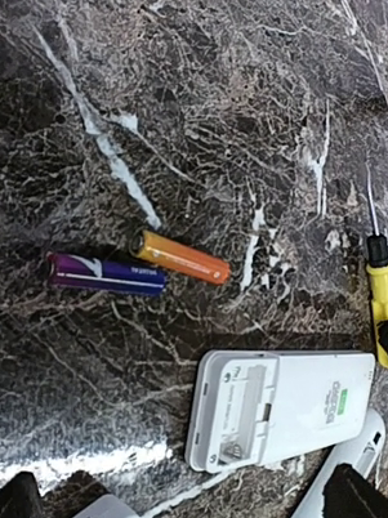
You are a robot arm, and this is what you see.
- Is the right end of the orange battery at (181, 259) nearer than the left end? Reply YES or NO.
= NO
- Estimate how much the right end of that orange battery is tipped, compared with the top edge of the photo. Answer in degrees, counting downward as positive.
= 20
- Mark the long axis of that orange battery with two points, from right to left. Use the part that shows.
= (228, 276) and (134, 242)
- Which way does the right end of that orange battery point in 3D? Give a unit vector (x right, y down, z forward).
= (0.74, 0.27, 0.61)
